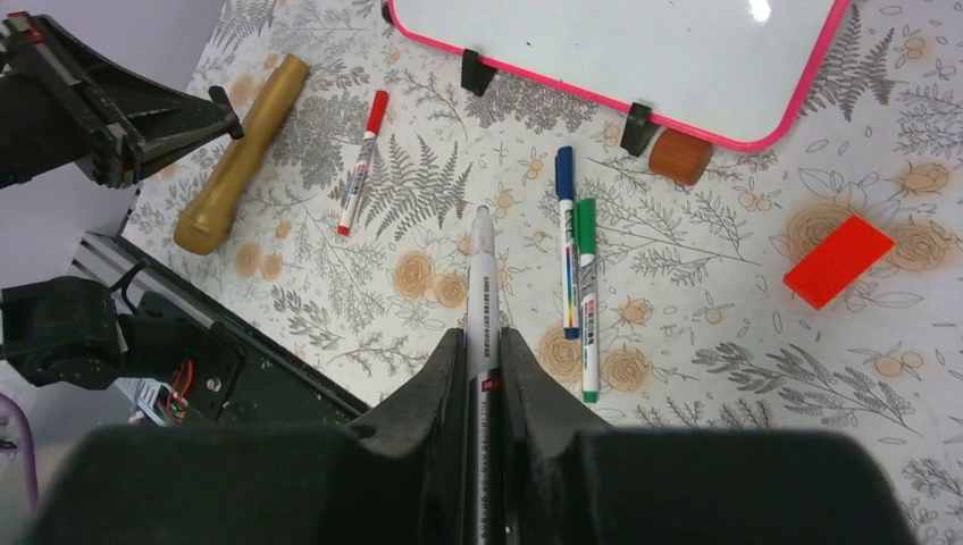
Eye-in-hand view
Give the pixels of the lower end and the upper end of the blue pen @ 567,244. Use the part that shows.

571,339 and 563,147

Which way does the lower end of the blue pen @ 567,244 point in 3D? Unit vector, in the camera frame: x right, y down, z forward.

(0.00, 0.97, -0.25)

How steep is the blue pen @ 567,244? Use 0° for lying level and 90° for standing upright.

1 degree

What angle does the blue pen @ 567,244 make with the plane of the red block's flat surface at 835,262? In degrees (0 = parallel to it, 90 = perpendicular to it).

2 degrees

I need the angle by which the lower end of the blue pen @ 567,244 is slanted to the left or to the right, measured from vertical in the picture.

2 degrees right

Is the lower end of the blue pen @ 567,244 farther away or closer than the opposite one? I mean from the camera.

Closer

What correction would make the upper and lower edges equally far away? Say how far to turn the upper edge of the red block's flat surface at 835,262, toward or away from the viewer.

Turn it 12 degrees toward the viewer

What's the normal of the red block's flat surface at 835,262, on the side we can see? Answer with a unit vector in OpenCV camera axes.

(-0.46, -0.19, -0.87)

